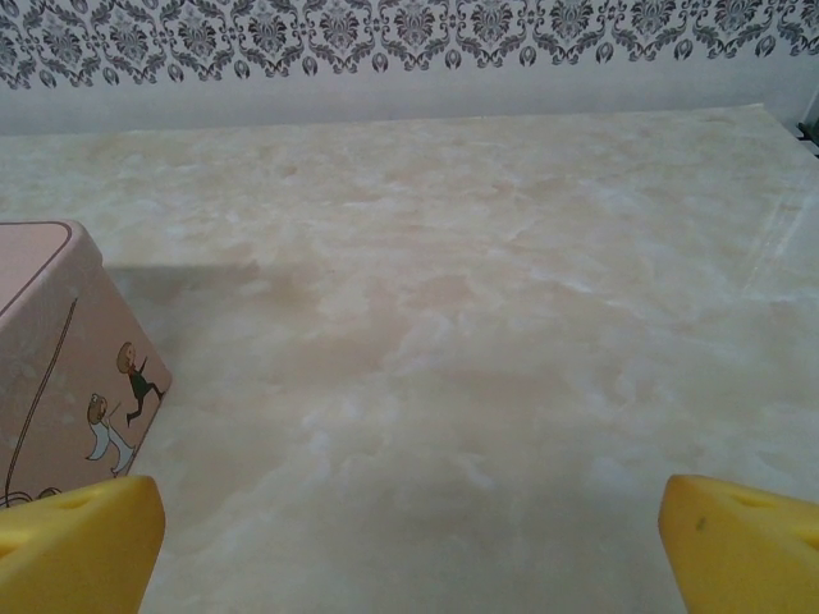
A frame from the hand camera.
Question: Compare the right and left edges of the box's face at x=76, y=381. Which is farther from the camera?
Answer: the right edge

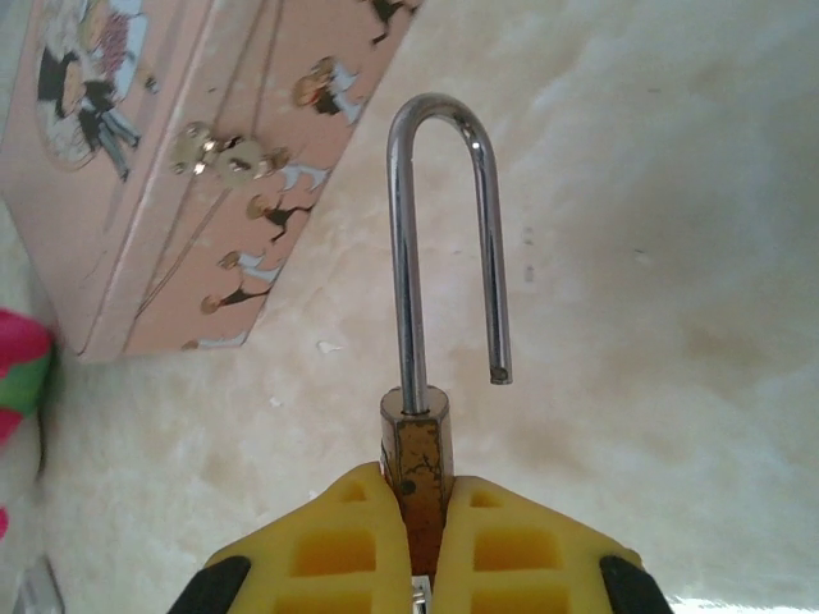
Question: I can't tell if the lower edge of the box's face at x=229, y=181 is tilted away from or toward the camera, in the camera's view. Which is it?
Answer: away from the camera

